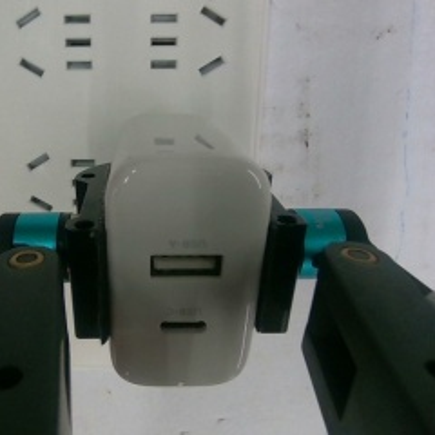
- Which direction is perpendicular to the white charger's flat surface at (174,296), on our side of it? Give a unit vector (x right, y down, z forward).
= x=0.19, y=0.39, z=-0.90
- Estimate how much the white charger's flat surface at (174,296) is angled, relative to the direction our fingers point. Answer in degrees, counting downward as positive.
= 5
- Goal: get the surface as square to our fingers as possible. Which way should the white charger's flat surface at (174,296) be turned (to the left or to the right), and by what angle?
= 0°
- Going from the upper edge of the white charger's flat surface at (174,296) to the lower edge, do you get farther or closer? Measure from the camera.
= farther
